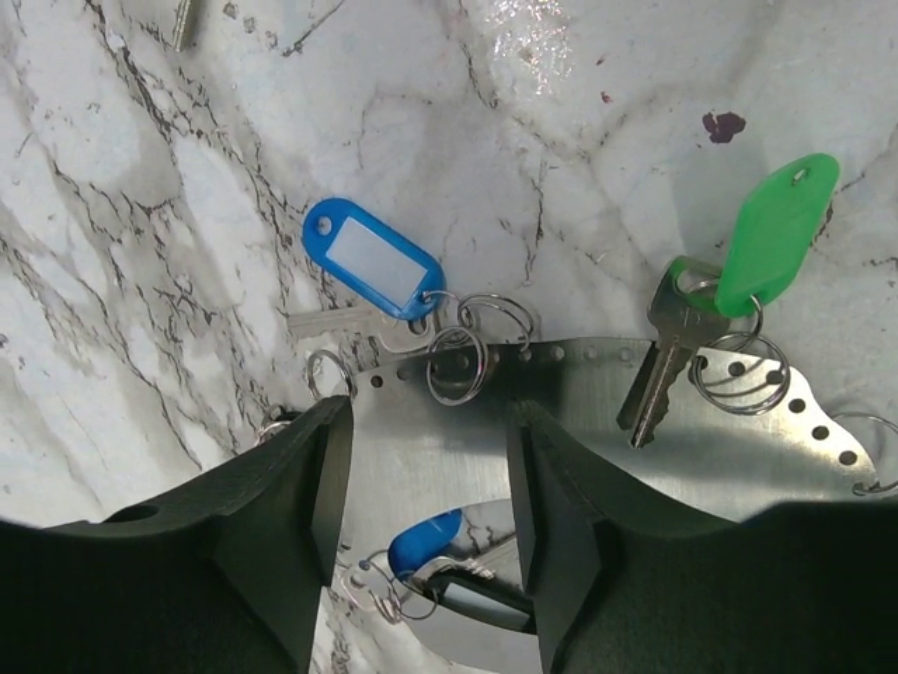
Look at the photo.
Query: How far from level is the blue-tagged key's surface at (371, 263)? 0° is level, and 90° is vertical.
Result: 9°.
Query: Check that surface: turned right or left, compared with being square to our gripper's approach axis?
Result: Left.
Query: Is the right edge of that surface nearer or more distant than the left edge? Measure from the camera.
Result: Nearer.
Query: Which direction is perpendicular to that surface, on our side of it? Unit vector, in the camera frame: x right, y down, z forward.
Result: [-0.22, 0.11, -0.97]
